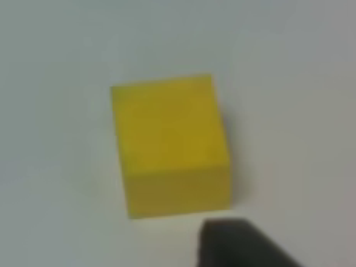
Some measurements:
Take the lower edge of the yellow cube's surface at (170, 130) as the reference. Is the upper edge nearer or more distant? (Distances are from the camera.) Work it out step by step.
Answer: Normal (right, down, forward): [-0.02, -0.50, -0.86]
Result: more distant
